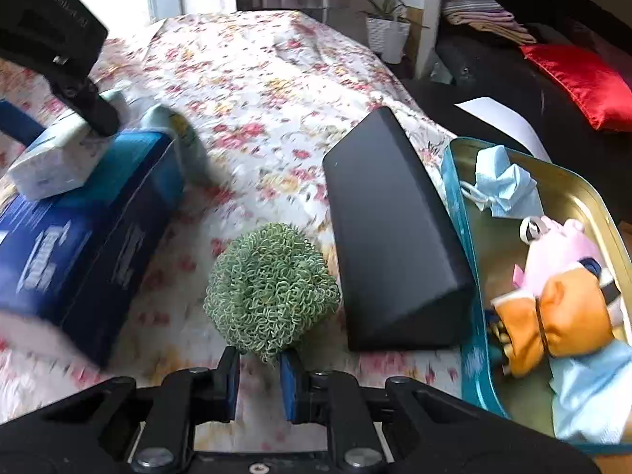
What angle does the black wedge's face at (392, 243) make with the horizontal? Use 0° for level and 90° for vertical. 52°
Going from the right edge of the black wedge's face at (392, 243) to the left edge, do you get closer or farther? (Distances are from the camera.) Farther
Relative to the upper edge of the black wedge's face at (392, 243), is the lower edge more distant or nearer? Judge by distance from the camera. Nearer
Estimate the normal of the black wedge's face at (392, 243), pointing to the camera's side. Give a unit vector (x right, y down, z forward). x=-0.74, y=-0.42, z=-0.53
